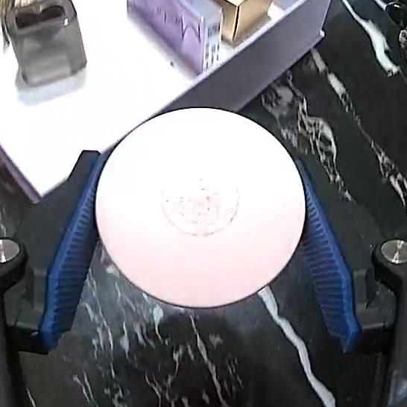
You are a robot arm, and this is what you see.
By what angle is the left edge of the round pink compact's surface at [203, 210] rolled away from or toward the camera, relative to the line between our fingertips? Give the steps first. Normal (right, down, forward): [0.06, -0.14, -0.99]
Line between the fingertips: [1.00, 0.00, 0.03]
Result: Toward the camera by 1°.
